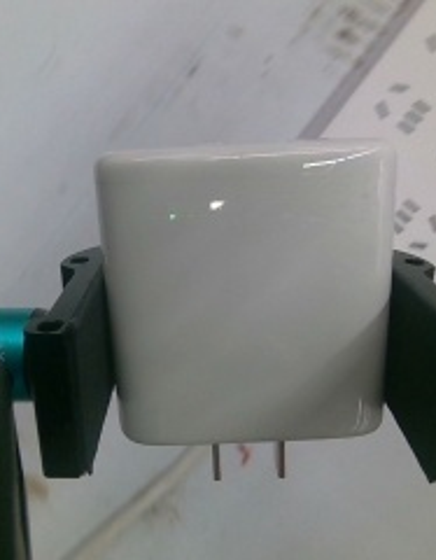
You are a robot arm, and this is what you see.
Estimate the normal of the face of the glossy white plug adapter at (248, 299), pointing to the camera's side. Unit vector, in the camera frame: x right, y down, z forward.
(0.05, 0.27, -0.96)

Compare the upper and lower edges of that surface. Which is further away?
Lower.

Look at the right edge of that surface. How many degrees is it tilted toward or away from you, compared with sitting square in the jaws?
0 degrees.

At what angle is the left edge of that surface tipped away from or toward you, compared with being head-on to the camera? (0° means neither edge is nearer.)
6 degrees toward.

